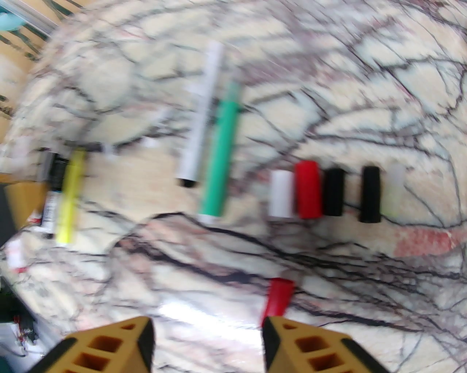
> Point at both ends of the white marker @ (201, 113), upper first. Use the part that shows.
(219, 41) and (185, 187)
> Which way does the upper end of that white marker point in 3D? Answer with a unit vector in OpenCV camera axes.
[0.18, -0.97, 0.14]
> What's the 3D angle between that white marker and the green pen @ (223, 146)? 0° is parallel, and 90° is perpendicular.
1°.
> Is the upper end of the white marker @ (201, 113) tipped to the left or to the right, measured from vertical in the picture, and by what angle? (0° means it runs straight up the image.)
13° to the right.
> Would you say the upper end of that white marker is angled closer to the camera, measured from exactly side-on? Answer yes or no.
No.
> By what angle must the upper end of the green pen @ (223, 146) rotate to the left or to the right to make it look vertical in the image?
Turn it 11° to the left.
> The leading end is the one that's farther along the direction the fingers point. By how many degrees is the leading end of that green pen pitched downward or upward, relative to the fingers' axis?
55° upward.
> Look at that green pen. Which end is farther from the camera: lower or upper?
The upper end.
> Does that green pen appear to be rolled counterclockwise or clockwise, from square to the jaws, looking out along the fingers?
Clockwise.
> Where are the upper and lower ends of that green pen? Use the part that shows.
(237, 70) and (208, 223)
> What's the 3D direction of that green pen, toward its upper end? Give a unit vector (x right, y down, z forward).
[0.17, -0.97, 0.17]
